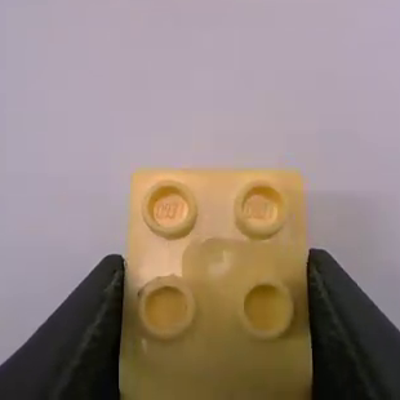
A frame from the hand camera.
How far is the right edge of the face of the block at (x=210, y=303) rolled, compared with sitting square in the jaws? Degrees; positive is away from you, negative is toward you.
1
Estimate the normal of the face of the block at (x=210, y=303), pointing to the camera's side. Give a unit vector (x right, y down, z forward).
(-0.02, -0.08, -1.00)
